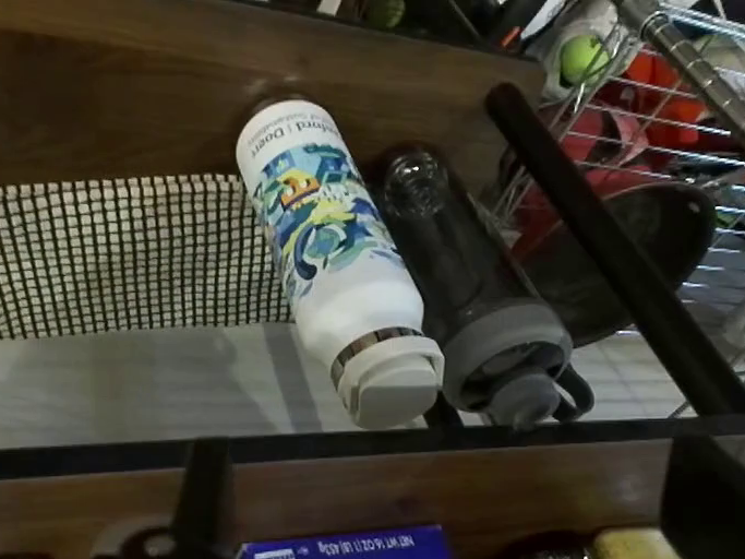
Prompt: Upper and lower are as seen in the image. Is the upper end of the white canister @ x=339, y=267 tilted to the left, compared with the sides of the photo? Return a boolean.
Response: True

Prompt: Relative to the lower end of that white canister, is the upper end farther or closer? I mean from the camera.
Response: Farther

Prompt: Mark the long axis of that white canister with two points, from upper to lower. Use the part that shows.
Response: x=271, y=103 and x=402, y=423

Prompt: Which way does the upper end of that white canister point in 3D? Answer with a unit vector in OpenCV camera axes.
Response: x=-0.33, y=-0.74, z=0.59

